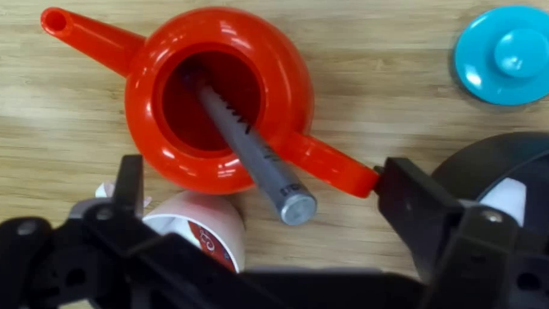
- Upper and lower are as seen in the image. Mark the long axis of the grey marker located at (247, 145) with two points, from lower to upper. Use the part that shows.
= (308, 220) and (191, 75)
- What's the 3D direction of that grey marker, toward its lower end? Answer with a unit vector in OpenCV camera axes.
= [0.44, 0.51, -0.74]
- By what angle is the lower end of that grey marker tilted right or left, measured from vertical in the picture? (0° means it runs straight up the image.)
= 39° right
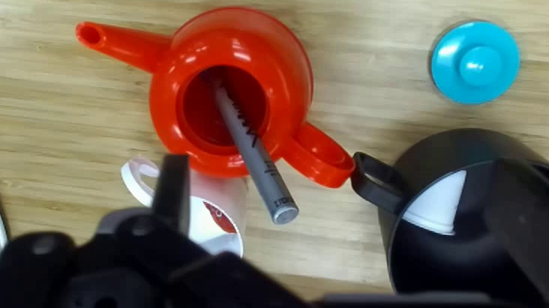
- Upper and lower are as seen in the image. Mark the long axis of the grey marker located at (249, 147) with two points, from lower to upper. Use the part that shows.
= (290, 221) and (209, 74)
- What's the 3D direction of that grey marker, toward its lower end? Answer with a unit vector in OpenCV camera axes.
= [0.41, 0.69, -0.60]
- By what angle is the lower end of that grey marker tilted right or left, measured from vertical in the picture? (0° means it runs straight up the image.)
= 29° right
